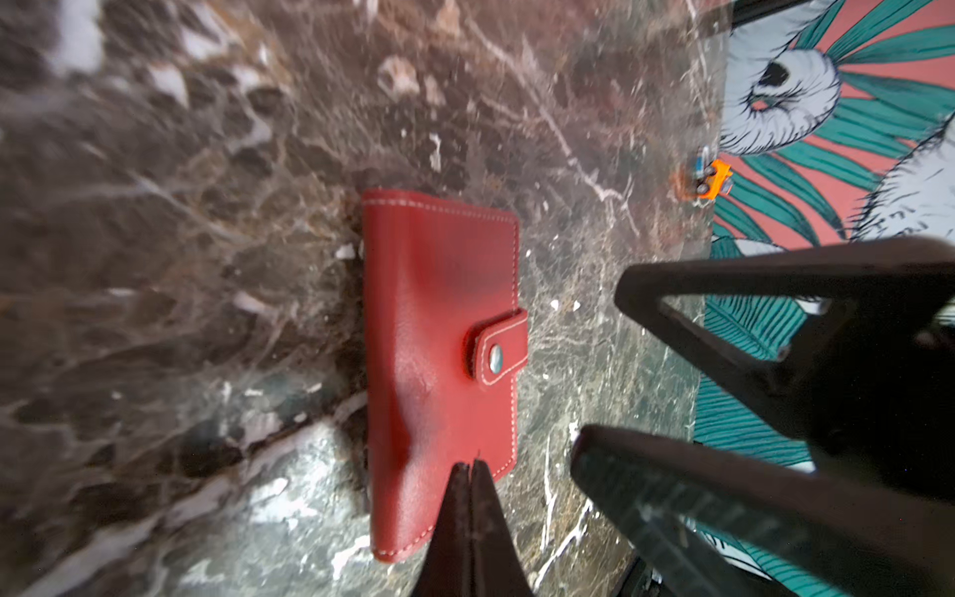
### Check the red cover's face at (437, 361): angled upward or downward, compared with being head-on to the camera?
Downward

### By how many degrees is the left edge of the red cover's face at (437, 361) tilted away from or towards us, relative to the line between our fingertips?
48 deg towards us

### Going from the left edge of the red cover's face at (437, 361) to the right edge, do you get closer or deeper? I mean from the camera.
Deeper

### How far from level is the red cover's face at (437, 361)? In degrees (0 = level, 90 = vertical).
2 deg

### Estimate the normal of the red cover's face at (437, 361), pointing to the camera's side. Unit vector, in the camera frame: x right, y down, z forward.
[0.76, 0.09, -0.65]

